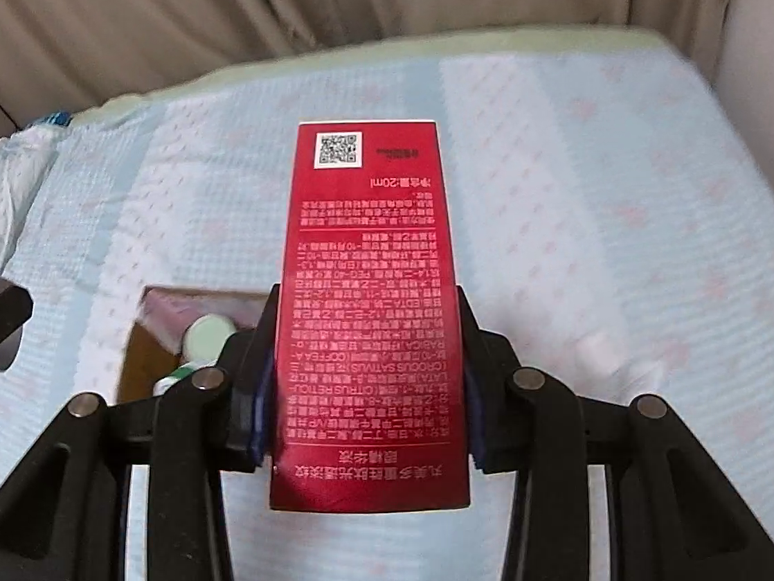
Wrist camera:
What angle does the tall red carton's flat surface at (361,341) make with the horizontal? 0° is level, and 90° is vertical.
13 degrees
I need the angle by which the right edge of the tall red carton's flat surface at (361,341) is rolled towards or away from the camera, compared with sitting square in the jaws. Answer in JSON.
{"direction": "towards", "degrees": 1}
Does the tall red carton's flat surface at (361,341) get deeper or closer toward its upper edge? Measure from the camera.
deeper
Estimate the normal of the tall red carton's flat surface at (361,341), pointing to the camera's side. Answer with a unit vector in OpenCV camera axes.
[0.03, -0.32, -0.95]
